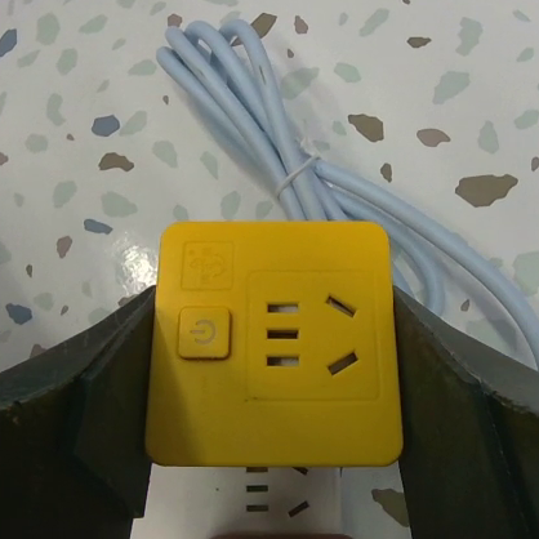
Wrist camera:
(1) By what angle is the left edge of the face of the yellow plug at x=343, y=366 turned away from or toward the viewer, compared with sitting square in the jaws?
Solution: toward the viewer by 1°
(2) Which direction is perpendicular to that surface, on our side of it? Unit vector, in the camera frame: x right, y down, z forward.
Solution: [-0.01, -0.27, -0.96]
